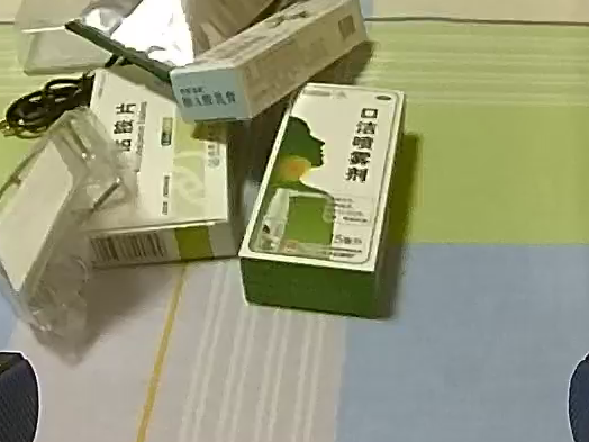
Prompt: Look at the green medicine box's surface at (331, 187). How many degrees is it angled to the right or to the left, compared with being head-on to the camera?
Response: 3° left

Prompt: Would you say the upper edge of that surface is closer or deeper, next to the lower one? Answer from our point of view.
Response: Deeper

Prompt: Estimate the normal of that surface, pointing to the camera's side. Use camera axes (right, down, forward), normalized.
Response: x=-0.06, y=-0.67, z=-0.74

